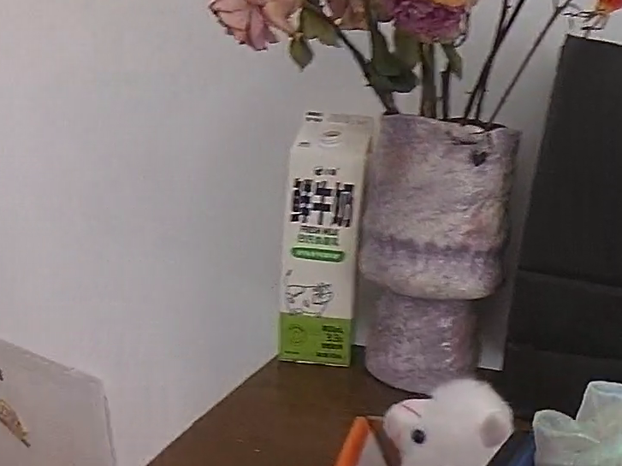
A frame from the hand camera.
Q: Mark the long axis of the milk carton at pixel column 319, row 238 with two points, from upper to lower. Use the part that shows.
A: column 331, row 112 and column 316, row 364
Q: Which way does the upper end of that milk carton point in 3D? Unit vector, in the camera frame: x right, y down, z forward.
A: (0.05, -0.98, -0.18)
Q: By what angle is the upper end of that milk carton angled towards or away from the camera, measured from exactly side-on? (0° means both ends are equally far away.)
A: Towards the camera by 11 degrees.
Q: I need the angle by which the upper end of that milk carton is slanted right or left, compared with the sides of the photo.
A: Right by 3 degrees.
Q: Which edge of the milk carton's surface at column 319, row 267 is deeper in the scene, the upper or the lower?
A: The lower edge.
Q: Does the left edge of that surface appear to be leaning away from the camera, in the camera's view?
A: Yes.
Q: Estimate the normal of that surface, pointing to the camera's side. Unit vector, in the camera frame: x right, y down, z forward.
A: (-0.20, 0.17, -0.96)
